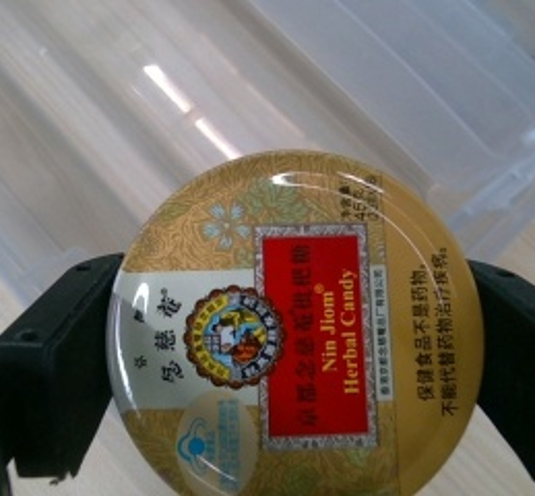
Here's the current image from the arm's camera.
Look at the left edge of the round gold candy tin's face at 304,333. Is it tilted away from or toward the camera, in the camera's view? Toward
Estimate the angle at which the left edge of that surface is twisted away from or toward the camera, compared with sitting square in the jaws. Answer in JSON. {"direction": "toward", "degrees": 1}
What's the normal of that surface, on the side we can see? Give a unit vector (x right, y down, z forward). x=0.09, y=-0.11, z=-0.99
